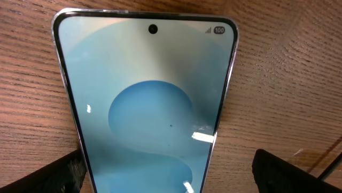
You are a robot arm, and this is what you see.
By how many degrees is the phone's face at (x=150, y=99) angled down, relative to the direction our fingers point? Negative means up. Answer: 1
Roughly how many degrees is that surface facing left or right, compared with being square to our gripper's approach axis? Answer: Right by 8°.
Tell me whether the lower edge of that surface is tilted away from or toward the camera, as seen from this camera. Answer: Away.
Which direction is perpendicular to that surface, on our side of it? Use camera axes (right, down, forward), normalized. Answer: [0.14, 0.46, -0.88]
